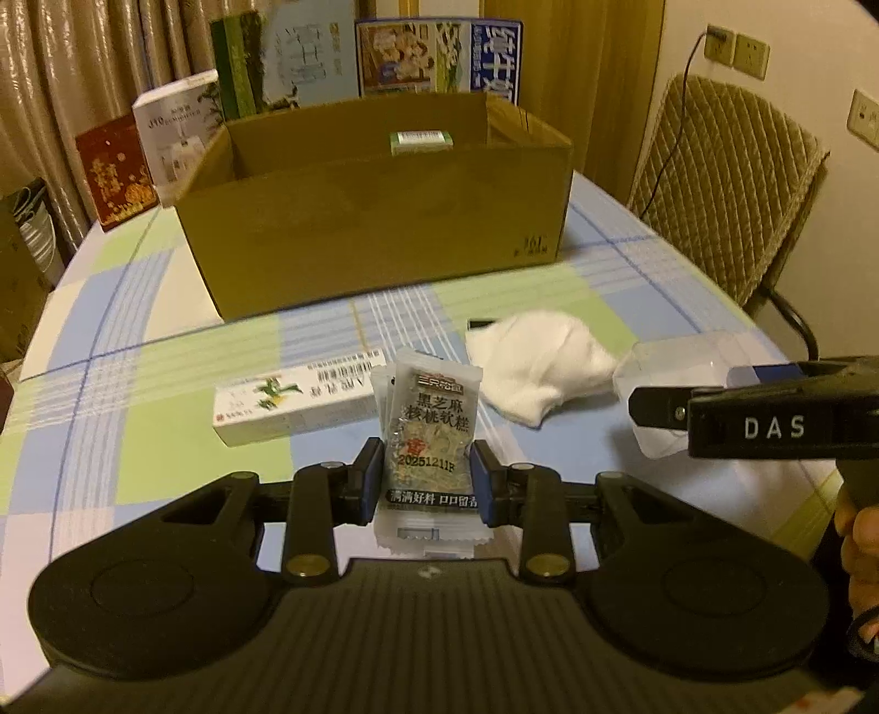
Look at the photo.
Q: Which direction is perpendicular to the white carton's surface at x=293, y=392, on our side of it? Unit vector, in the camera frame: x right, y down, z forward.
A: (0.02, -0.67, -0.74)
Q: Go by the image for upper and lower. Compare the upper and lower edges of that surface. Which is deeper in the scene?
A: upper
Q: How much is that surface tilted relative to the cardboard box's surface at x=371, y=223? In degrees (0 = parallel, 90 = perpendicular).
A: 88°
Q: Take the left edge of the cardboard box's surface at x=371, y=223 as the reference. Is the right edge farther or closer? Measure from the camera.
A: farther
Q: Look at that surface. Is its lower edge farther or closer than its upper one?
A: farther
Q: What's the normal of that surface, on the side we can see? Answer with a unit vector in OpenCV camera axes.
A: (0.26, 0.74, -0.61)
